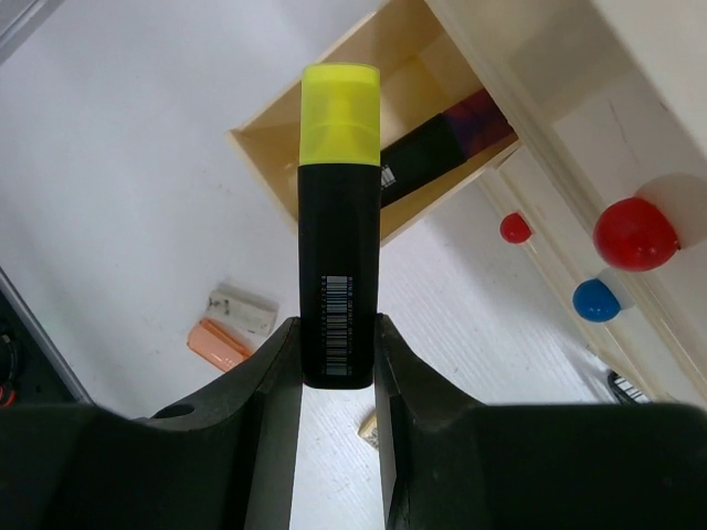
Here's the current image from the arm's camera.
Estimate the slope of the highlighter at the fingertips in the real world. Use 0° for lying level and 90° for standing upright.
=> 3°.
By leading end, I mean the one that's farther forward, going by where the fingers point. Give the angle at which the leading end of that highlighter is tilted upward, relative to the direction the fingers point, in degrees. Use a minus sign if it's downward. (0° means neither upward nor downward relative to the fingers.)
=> 43
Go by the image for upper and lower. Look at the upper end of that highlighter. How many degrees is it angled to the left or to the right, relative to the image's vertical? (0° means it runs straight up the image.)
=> To the right by 1°.
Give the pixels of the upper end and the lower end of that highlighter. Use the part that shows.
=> x=341, y=63 and x=336, y=389
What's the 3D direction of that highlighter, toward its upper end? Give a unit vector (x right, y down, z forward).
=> (0.02, -1.00, -0.04)
